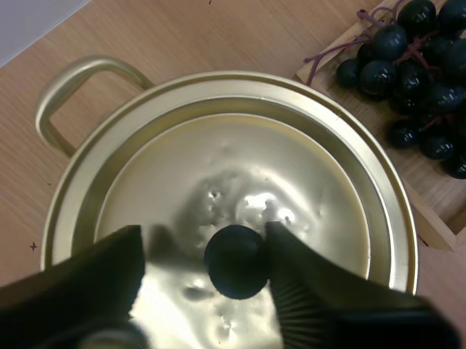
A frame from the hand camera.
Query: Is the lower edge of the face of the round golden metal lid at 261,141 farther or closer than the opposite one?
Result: Closer
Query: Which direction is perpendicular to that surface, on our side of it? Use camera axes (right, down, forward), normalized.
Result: [0.06, -0.08, -1.00]
